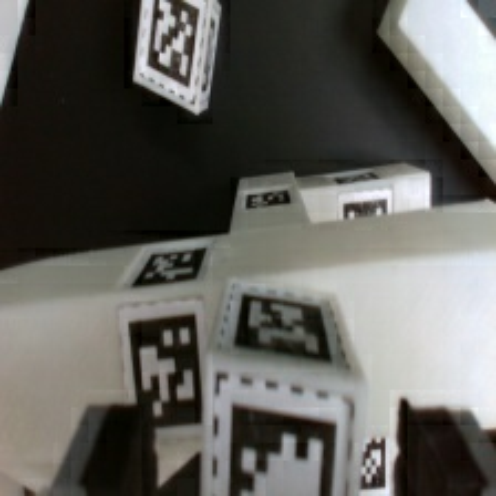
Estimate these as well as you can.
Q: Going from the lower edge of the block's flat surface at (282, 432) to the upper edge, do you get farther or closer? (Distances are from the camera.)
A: Closer.
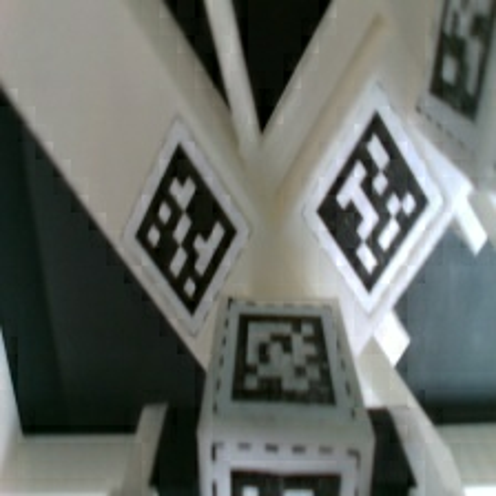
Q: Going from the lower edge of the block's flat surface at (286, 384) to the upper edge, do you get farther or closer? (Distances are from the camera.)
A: Farther.
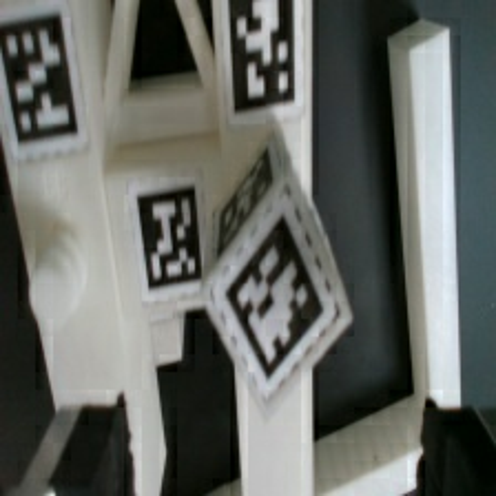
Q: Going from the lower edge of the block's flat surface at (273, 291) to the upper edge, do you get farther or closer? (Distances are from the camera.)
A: Closer.
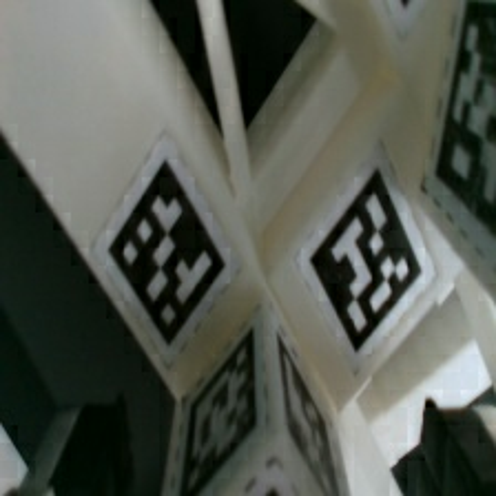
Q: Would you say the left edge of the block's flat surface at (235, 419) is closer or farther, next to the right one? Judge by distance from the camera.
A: Farther.
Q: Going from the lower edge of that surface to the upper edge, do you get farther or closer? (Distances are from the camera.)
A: Farther.
